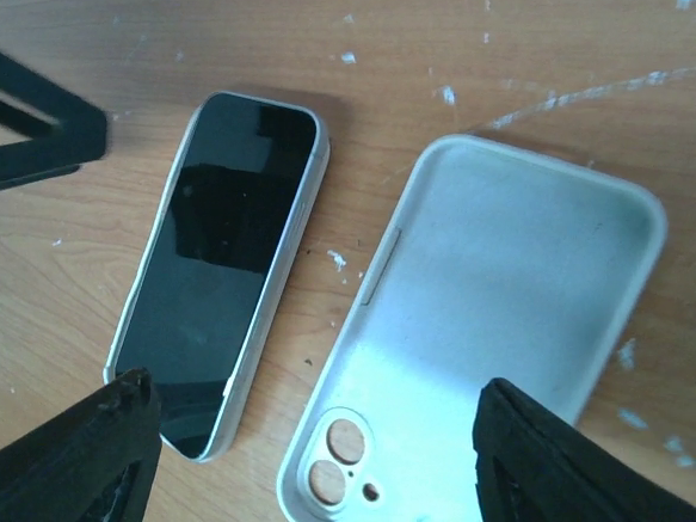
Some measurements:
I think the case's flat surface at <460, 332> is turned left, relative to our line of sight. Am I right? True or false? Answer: True.
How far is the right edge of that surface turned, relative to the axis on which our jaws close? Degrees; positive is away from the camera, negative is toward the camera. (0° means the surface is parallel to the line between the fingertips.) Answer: -28
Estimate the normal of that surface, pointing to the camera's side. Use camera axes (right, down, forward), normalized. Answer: x=-0.42, y=-0.07, z=-0.90
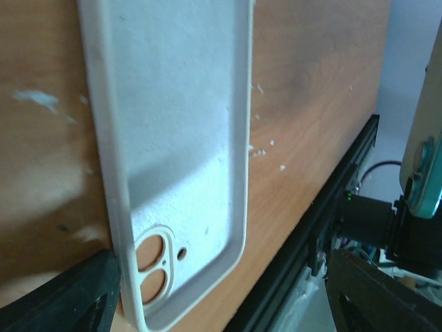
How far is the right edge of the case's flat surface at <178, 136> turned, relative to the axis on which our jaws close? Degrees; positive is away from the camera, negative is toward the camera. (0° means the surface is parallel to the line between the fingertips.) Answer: 54
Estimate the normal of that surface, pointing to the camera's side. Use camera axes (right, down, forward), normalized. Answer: x=0.80, y=0.19, z=-0.56
